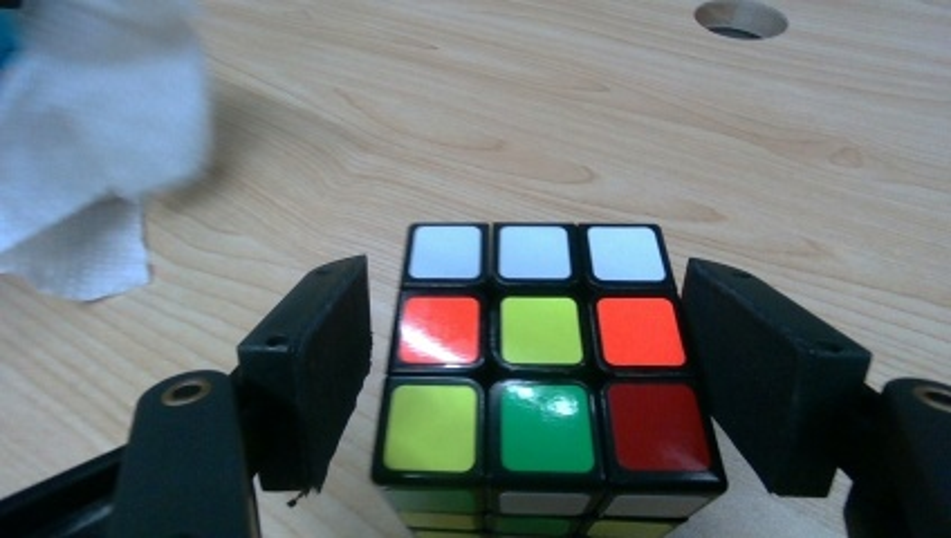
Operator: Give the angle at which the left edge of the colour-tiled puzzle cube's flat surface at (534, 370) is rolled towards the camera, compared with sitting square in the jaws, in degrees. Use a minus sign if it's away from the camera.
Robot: -4
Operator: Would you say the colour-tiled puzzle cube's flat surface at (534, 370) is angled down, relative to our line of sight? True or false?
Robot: False
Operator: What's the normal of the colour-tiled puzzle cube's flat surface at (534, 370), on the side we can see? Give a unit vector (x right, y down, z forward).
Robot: [-0.05, -0.53, -0.85]
